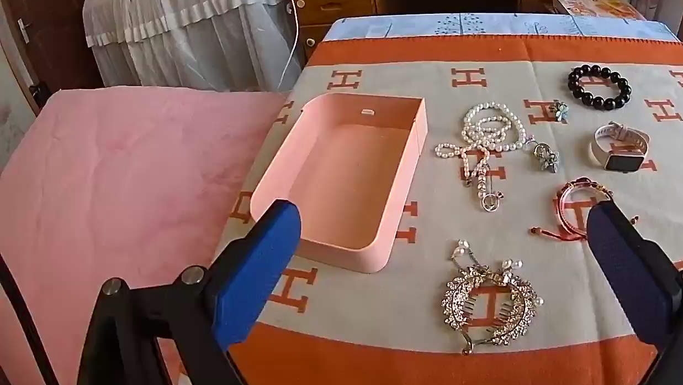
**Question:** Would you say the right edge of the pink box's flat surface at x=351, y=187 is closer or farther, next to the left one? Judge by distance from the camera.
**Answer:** Closer

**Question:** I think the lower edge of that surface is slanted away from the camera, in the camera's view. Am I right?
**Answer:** No

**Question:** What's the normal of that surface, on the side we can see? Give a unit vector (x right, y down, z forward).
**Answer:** [-0.27, -0.57, -0.78]

